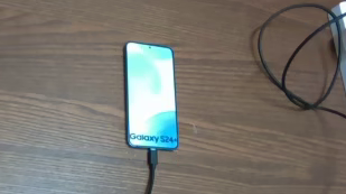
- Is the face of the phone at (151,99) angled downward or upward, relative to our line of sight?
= Upward
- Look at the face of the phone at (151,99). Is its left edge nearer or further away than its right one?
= Nearer
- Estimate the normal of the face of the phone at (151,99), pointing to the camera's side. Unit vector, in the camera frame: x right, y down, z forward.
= [0.47, -0.39, -0.79]
